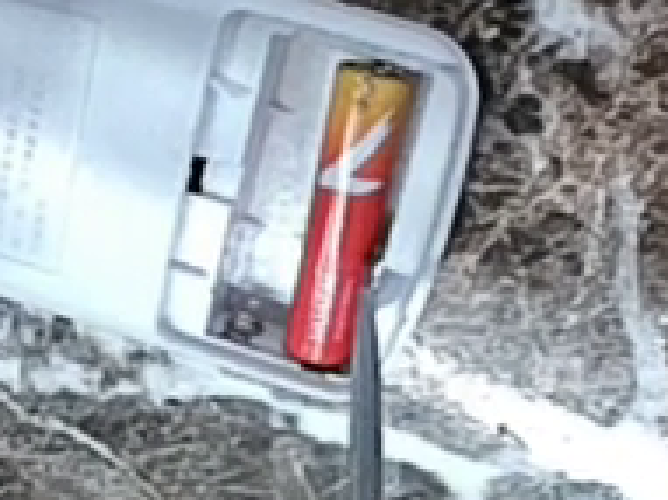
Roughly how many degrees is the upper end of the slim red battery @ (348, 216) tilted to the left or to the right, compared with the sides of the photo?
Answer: 13 degrees to the right
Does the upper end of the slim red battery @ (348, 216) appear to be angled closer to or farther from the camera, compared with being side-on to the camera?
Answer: closer to the camera
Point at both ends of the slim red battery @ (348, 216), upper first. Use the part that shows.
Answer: (383, 64) and (313, 368)
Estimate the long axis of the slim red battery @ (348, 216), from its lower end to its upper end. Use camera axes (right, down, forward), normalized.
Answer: (0.22, -0.95, -0.22)
